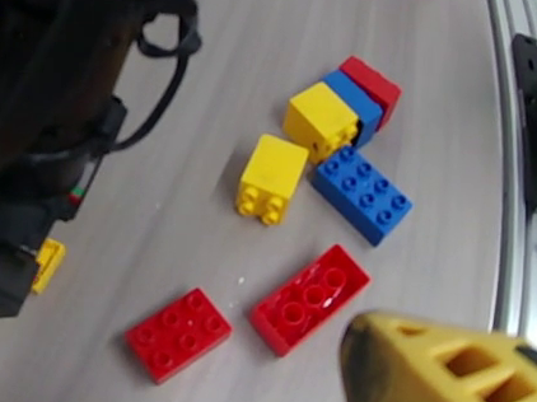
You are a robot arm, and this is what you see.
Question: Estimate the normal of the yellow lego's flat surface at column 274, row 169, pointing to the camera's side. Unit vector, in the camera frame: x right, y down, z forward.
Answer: (0.14, -0.50, -0.86)

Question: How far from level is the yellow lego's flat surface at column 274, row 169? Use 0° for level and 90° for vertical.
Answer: 1 degree

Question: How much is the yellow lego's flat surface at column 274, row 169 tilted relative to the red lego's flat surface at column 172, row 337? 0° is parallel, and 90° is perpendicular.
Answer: 2 degrees

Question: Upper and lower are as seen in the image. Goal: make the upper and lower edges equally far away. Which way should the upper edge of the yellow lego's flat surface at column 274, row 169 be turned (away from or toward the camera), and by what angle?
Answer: turn it toward the camera by 33 degrees

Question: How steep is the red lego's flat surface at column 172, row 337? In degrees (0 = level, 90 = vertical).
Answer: 2 degrees

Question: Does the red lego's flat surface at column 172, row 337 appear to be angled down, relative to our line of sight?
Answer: no

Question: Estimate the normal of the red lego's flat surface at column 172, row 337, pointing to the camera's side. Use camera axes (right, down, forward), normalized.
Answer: (0.11, -0.51, -0.85)

